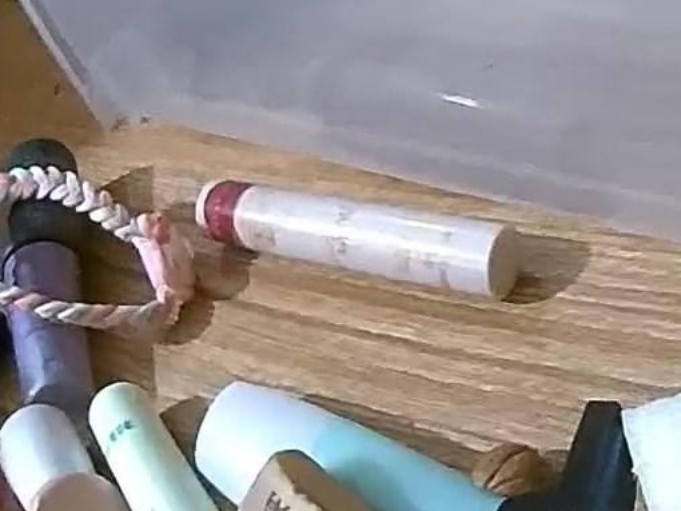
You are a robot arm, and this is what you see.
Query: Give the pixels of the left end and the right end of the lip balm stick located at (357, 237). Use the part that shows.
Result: (196, 203) and (519, 268)
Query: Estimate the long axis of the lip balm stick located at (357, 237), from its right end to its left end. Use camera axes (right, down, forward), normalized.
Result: (-0.78, -0.16, 0.60)
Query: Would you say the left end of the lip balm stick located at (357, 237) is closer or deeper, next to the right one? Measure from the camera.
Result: Deeper.
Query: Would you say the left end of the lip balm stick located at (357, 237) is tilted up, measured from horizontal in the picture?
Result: Yes.
